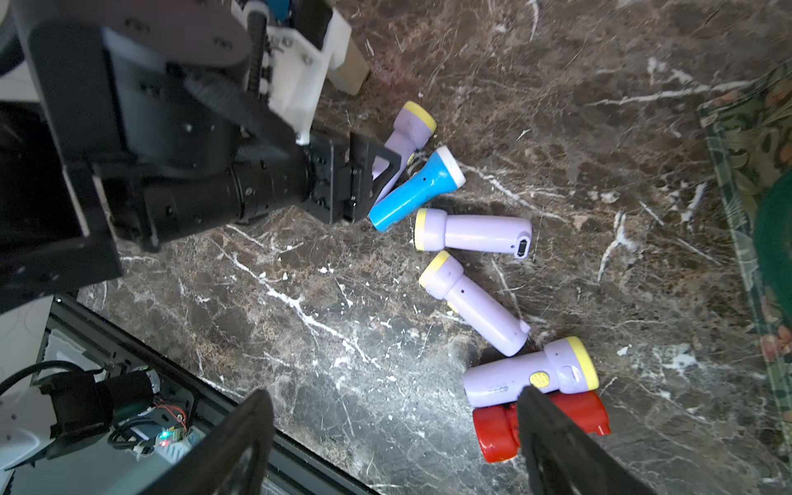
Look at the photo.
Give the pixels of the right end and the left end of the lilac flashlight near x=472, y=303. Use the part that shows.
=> x=520, y=348 and x=429, y=264
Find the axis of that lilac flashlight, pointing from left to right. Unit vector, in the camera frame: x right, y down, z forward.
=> x=0.74, y=0.65, z=-0.16
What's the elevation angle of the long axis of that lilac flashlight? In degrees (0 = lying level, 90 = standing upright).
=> 6 degrees
